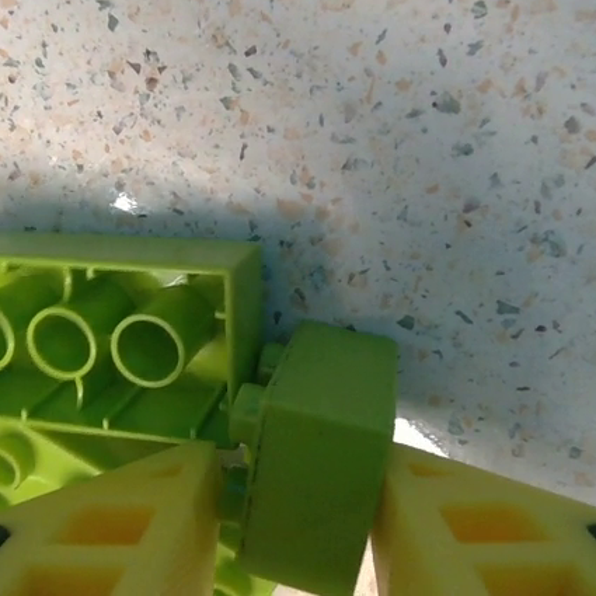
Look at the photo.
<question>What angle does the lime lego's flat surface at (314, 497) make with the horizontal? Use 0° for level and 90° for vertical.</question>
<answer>1 degree.</answer>
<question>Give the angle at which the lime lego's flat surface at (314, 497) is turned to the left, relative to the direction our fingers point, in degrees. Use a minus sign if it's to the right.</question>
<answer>13</answer>
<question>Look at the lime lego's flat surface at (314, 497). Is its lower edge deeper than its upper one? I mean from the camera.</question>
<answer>Yes.</answer>
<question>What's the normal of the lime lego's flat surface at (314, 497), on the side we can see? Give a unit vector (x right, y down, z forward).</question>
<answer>x=-0.20, y=0.30, z=-0.93</answer>
